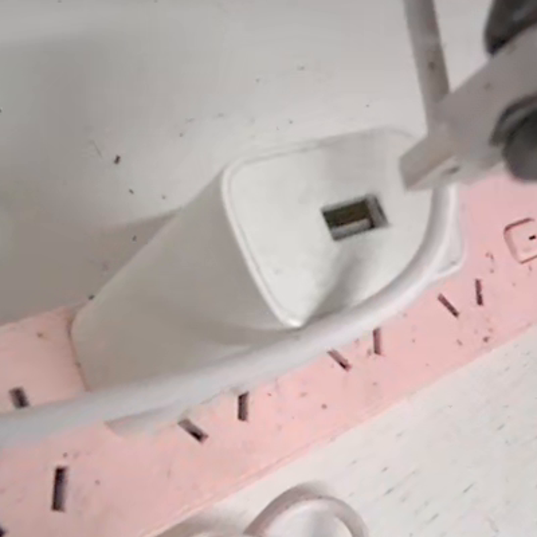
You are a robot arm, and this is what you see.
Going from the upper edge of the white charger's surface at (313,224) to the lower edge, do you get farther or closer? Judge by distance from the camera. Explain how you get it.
Normal (right, down, forward): [0.52, -0.34, -0.78]
Result: Closer
